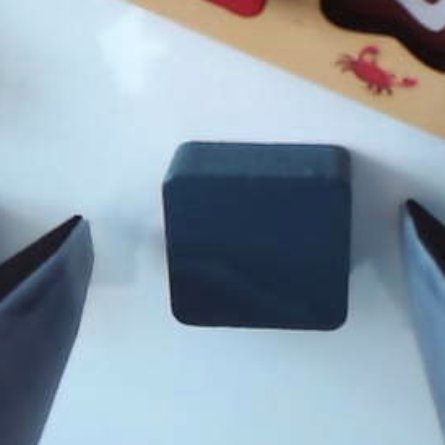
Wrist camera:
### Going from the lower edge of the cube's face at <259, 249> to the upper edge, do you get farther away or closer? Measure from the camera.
closer

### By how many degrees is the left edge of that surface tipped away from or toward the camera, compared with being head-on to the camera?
away by 5 degrees

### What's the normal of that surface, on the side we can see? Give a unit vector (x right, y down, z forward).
[-0.12, 0.54, -0.83]

